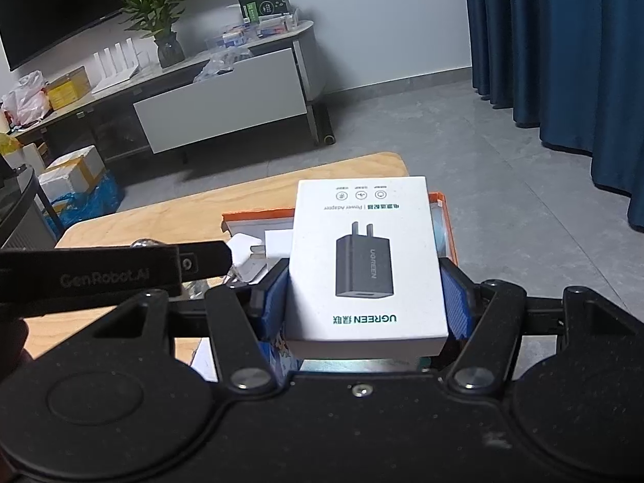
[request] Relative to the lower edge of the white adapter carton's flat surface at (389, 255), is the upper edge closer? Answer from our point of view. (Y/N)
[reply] N
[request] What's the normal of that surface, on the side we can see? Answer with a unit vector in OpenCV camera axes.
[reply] x=-0.13, y=-0.59, z=-0.80
